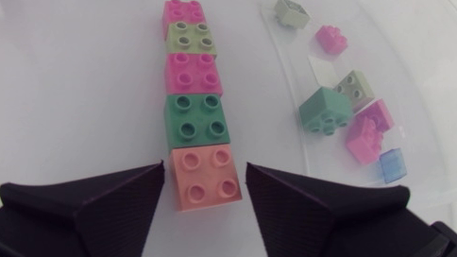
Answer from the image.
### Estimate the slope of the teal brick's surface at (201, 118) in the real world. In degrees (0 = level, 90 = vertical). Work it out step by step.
Normal (right, down, forward): x=0.29, y=-0.39, z=-0.87
Up: x=0.35, y=-0.40, z=-0.84
Result: 4 degrees

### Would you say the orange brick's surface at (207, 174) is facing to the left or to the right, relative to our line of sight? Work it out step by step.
Normal (right, down, forward): x=0.30, y=-0.39, z=-0.87
Result: right

